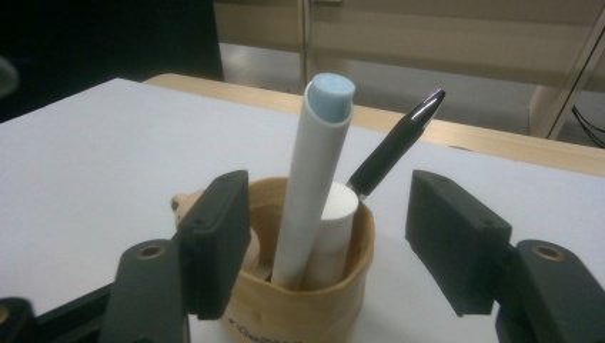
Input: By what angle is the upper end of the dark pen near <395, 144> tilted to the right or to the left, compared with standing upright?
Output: Right by 34°
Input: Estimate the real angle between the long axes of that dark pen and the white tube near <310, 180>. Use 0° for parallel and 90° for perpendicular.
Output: 31°
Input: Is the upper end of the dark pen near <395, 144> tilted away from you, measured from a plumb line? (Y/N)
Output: Y
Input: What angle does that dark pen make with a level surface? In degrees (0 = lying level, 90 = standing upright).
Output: 51°
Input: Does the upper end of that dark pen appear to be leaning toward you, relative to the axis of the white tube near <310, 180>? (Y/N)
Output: N
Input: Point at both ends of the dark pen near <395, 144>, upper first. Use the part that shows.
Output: <443, 90> and <353, 193>
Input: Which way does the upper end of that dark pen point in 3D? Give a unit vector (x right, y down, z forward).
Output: [0.58, -0.74, -0.34]
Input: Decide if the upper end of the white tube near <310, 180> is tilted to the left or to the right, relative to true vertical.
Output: Right
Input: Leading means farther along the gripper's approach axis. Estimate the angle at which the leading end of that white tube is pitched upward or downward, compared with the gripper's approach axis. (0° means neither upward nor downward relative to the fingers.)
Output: Down by 65°
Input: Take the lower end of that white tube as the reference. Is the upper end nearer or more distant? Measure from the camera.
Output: Nearer
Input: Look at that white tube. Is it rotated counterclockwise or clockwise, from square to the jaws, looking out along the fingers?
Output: CW
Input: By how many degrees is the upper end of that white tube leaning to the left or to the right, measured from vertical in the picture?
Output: Right by 14°
